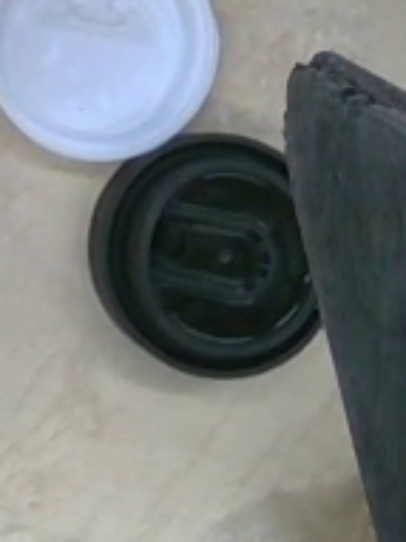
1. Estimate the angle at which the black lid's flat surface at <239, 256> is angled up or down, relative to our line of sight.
5° down
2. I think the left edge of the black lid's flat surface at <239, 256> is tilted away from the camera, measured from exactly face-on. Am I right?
No
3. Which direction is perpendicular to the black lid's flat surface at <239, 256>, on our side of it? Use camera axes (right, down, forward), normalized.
[0.17, 0.10, -0.98]
